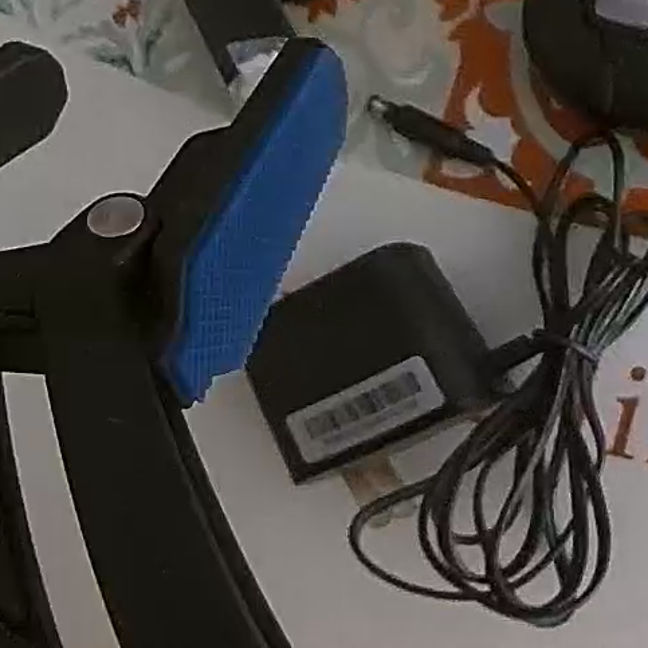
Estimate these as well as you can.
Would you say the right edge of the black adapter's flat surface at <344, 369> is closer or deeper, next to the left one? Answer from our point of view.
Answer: Closer
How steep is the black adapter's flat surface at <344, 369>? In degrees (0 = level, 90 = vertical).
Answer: 9 degrees
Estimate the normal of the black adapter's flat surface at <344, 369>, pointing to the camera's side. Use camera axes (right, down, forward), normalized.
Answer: [-0.52, -0.05, -0.85]
